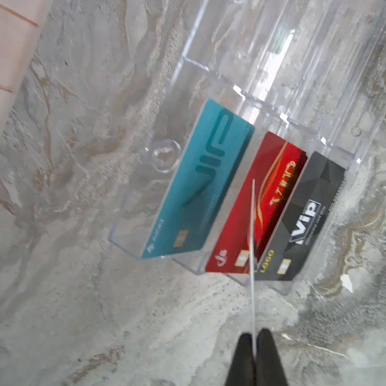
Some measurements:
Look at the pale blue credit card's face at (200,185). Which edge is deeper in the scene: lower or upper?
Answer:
lower
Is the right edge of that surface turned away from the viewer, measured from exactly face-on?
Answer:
yes
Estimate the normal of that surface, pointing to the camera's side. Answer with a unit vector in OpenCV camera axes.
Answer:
[0.66, 0.45, -0.61]
